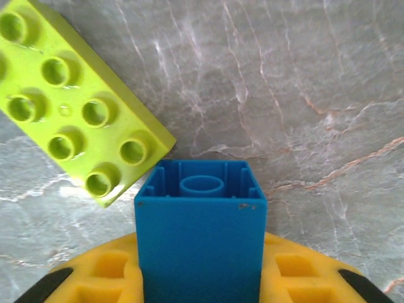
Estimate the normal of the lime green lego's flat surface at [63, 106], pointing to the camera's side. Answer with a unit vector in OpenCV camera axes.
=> x=0.02, y=0.26, z=-0.97
